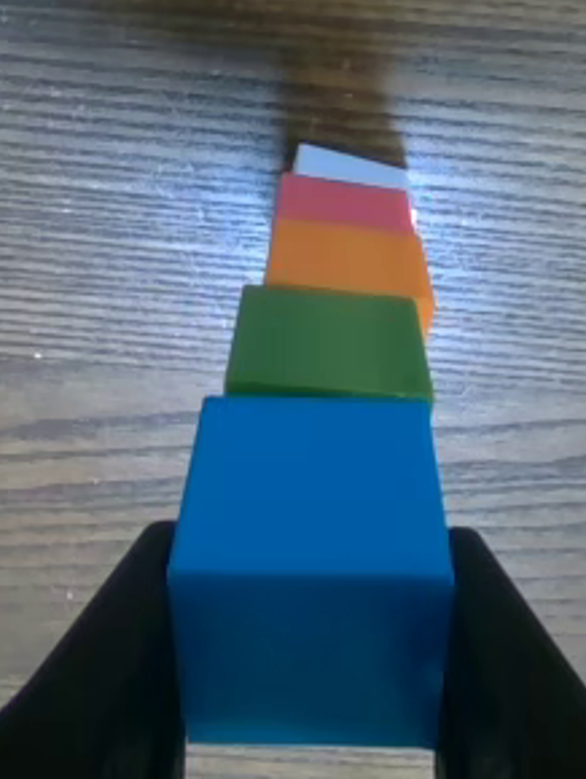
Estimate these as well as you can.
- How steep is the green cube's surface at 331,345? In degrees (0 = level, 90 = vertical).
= 88°.
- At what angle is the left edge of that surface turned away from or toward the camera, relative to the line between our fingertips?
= 0°.
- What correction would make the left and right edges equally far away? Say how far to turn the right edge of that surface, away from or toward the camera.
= Turn it 5° toward the camera.
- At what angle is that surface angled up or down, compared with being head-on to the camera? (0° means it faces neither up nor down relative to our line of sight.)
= 59° up.
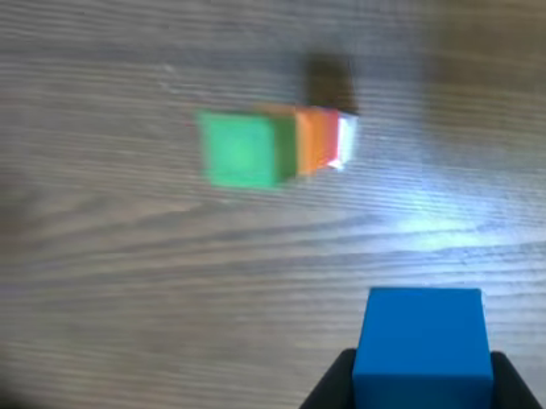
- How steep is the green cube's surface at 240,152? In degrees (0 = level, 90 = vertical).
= 4°.
